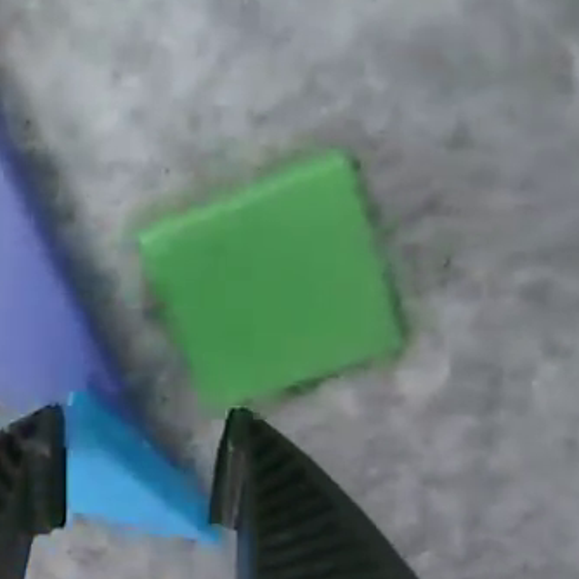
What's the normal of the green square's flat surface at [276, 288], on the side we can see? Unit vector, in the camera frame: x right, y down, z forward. [0.19, 0.39, -0.90]
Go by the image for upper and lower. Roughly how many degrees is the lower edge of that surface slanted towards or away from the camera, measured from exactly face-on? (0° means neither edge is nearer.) 23 degrees away from the camera
